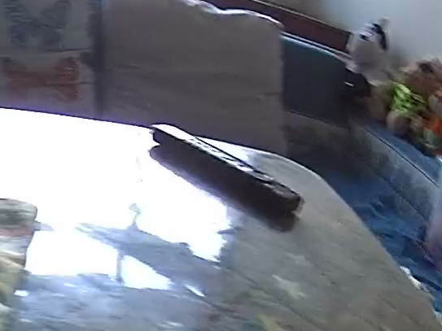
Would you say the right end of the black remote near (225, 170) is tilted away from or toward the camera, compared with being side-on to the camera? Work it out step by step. Ends: right (297, 213); left (150, 131)
Axis, left to right (right, down, forward): (0.79, 0.38, -0.49)
Result: toward
